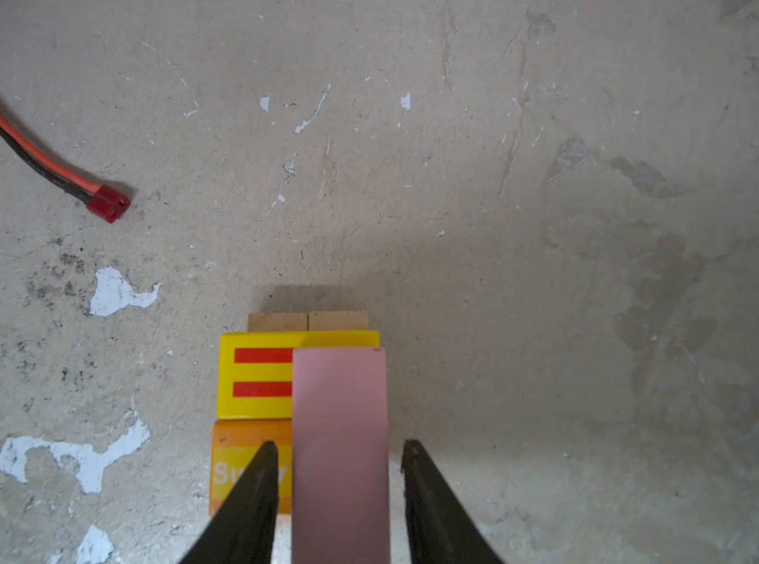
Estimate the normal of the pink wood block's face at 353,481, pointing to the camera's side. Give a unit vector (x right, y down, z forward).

[0.13, -0.20, -0.97]

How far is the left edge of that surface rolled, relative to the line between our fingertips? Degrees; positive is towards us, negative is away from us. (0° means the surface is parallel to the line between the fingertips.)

0

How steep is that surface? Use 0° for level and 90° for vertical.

3°.

